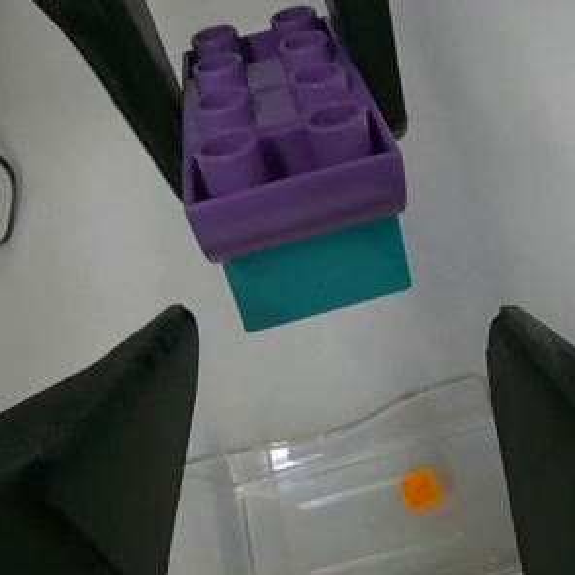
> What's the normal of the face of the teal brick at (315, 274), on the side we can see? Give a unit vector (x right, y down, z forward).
(0.05, 0.70, -0.72)
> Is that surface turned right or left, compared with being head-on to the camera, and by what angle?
6 degrees right.
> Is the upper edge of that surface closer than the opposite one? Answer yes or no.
Yes.
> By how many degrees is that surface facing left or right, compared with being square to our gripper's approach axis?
6 degrees right.
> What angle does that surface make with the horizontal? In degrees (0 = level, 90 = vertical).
67 degrees.
